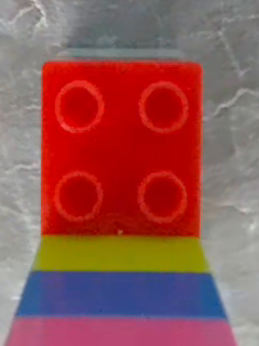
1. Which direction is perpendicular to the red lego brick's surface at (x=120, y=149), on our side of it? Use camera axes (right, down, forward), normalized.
(0.00, 0.06, -1.00)
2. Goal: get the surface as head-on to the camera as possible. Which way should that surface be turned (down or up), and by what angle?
Turn it 2 degrees up.
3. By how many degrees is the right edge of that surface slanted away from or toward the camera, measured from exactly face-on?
1 degree toward the camera.
